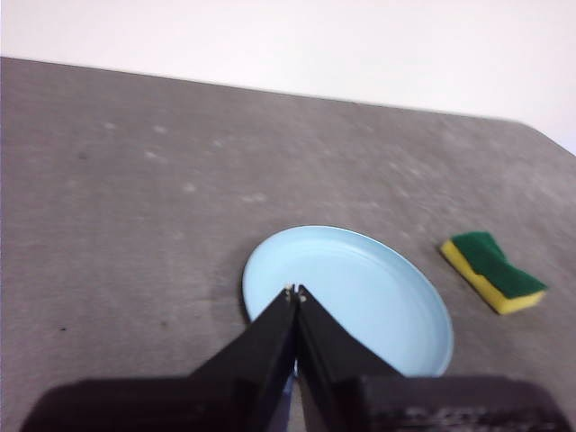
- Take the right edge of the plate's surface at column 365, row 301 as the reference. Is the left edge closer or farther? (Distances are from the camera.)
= closer
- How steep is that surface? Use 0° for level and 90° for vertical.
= 2 degrees
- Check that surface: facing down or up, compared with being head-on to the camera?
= up
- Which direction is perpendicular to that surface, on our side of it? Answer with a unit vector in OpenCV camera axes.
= x=0.23, y=-0.76, z=-0.61
